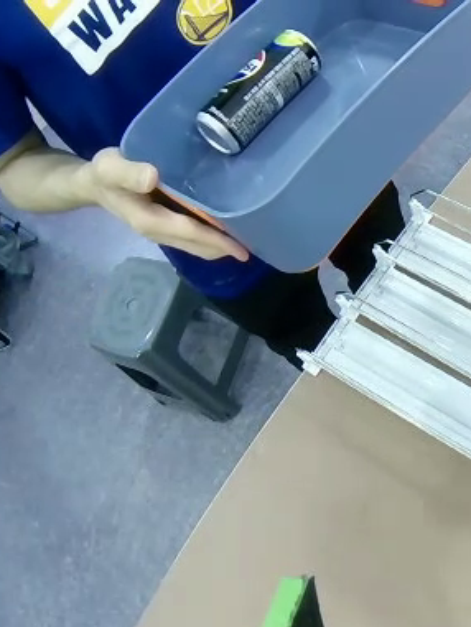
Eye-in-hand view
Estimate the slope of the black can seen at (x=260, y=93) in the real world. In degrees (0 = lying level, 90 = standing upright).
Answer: 1°.
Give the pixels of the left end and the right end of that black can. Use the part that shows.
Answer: (x=210, y=144) and (x=313, y=44)
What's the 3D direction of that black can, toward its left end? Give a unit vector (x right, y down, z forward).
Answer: [-0.61, 0.79, -0.06]
